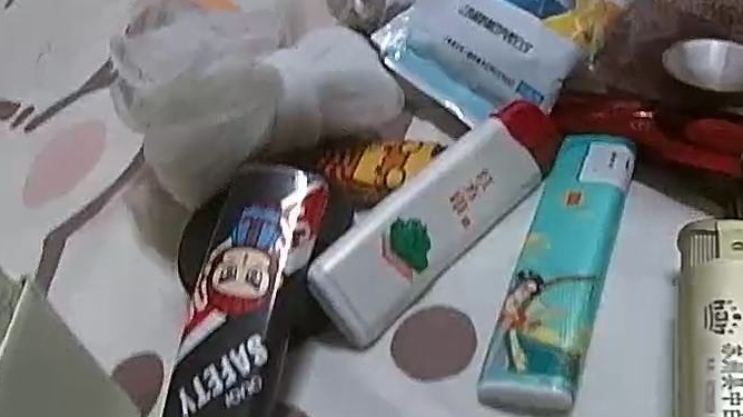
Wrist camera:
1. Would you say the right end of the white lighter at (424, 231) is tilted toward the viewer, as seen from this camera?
No
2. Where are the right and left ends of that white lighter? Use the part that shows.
(521, 142) and (332, 326)
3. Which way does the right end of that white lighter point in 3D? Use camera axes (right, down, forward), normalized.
[0.69, -0.60, 0.40]
